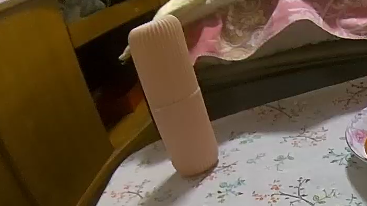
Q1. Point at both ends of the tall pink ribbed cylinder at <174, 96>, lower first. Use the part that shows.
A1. <202, 172> and <150, 21>

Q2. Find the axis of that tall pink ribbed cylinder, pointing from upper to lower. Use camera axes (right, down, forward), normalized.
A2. x=0.34, y=0.89, z=0.29

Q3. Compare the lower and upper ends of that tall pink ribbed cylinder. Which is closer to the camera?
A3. The upper end.

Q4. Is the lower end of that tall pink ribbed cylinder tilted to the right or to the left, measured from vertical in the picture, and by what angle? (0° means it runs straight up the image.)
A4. To the right by 19 degrees.

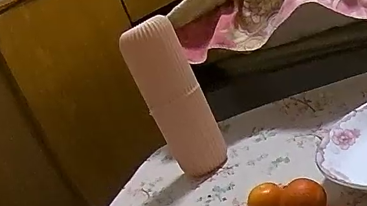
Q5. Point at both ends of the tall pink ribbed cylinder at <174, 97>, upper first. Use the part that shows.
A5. <139, 23> and <211, 171>

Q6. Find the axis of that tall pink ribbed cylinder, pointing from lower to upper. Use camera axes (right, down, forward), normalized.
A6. x=-0.45, y=-0.87, z=-0.22

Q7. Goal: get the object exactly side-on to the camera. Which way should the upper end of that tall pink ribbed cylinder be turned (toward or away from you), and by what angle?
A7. Turn it away from me by 12 degrees.

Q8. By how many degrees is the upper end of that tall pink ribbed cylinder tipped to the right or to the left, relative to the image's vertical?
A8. To the left by 26 degrees.

